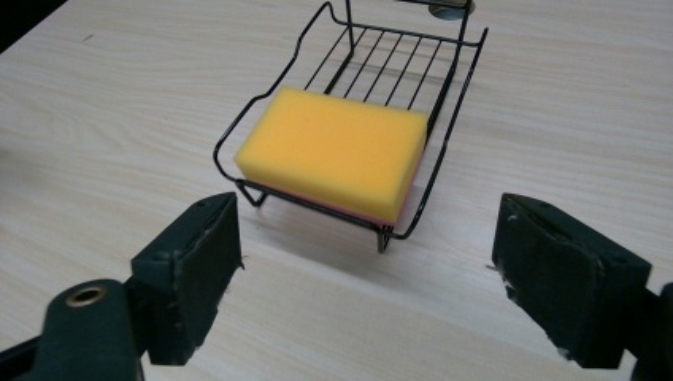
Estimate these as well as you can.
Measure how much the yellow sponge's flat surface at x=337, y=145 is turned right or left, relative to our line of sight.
Left by 9 deg.
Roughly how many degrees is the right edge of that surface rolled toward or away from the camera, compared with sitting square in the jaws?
Toward the camera by 8 deg.
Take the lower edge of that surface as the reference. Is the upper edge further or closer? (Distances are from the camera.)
Further.
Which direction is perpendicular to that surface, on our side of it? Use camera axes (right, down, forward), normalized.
(-0.13, -0.48, -0.86)
